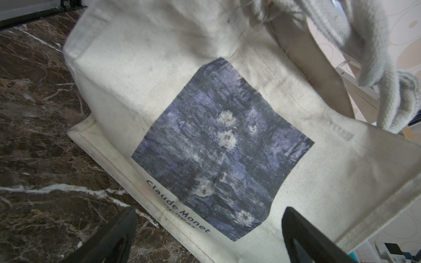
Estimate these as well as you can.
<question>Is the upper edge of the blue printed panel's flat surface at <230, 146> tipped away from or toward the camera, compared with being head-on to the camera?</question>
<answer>Toward</answer>
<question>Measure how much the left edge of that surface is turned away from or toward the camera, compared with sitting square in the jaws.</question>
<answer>Away by 1°</answer>
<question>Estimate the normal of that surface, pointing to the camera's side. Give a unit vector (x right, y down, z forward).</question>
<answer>[0.01, 0.10, -0.99]</answer>
